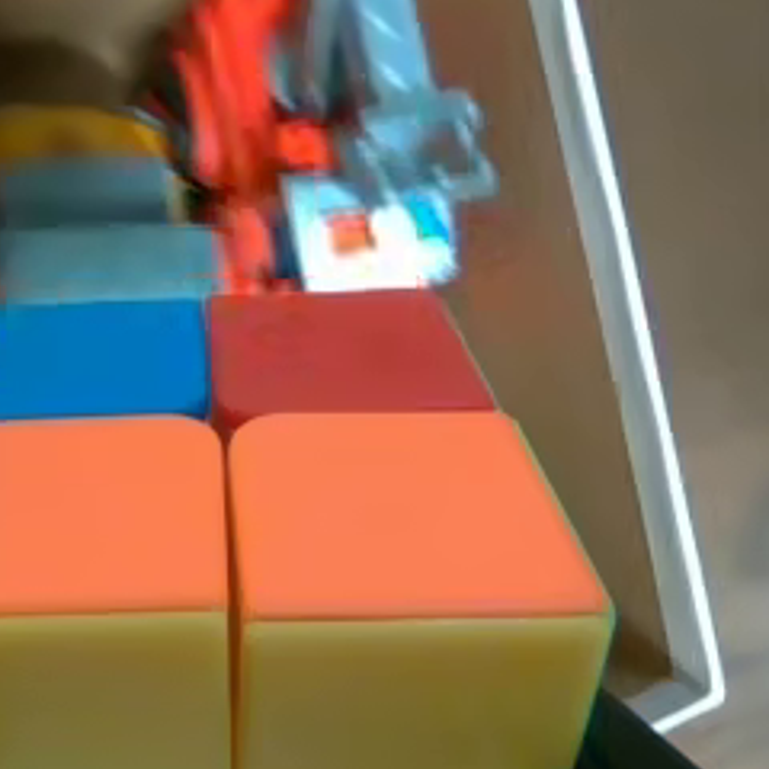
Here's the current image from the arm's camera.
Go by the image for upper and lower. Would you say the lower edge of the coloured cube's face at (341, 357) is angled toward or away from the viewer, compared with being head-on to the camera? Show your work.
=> Normal (right, down, forward): [0.08, -0.85, -0.52]
Result: toward
